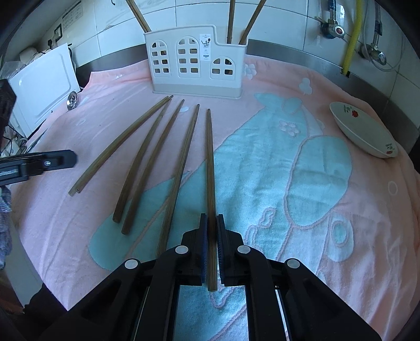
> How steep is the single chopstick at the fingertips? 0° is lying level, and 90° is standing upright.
1 degree.
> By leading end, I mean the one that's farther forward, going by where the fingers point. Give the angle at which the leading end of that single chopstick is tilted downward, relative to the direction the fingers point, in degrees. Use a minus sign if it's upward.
-37
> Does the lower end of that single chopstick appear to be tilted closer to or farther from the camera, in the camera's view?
Closer.
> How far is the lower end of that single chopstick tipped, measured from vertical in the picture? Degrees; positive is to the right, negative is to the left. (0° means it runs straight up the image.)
2
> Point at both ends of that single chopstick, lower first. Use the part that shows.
(213, 291) and (208, 108)
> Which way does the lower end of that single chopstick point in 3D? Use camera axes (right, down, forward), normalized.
(0.02, 0.76, -0.65)
